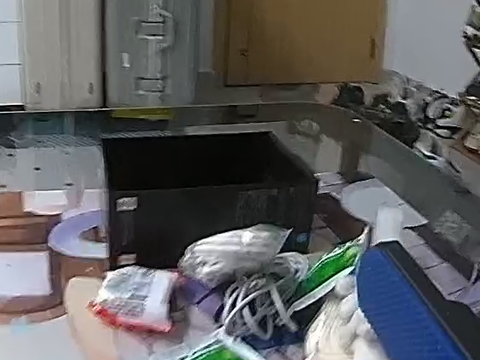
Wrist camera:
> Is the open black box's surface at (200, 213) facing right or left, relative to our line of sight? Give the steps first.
Normal (right, down, forward): (0.32, 0.40, -0.86)
Result: Right
